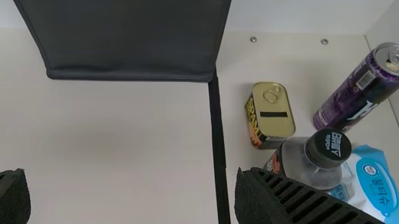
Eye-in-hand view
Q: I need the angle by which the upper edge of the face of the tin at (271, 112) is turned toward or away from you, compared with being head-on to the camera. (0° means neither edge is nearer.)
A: away by 35 degrees
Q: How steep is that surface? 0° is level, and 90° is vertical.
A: 1 degree
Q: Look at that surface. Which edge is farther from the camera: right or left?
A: right
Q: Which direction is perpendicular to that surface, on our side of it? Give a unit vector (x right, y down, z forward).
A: [0.17, -0.55, -0.82]
